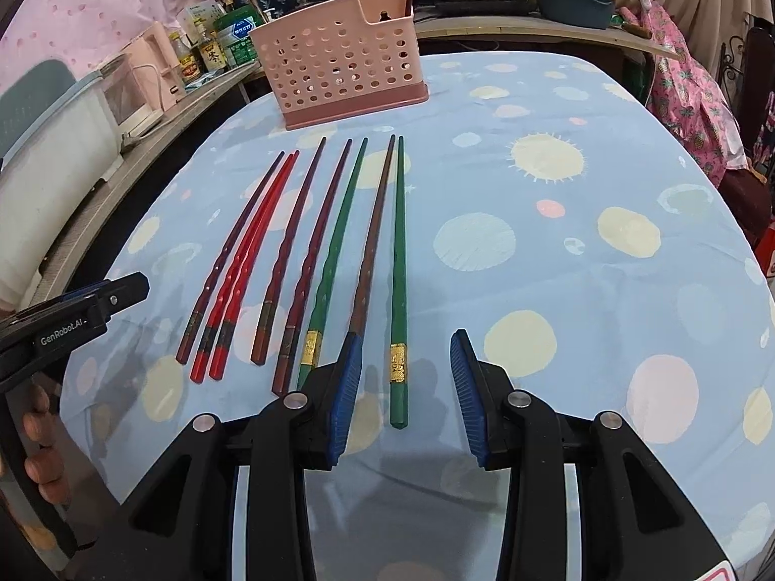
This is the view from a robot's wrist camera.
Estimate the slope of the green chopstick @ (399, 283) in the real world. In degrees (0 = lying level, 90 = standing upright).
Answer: 0 deg
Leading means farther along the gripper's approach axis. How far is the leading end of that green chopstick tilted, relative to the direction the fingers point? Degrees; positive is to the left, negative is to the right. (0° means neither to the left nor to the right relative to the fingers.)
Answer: 0
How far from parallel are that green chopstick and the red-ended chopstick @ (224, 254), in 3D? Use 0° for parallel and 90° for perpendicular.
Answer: 4 deg
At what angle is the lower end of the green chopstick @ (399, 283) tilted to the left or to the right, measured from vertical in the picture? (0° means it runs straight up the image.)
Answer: 0 deg
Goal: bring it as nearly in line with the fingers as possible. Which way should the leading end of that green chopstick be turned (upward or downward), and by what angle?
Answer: turn it 36 deg downward
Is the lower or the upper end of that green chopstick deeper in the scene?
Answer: the upper end
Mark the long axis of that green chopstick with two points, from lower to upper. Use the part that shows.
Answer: (398, 428) and (400, 136)
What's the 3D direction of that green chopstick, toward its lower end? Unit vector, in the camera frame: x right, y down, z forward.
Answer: x=-0.03, y=0.83, z=-0.56
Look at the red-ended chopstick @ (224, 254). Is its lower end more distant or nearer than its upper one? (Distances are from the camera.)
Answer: nearer
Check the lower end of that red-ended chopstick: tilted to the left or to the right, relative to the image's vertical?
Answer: to the left
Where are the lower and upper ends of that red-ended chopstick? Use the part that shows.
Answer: (180, 362) and (283, 151)
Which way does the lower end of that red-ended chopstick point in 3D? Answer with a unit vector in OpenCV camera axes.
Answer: x=-0.10, y=0.84, z=-0.54
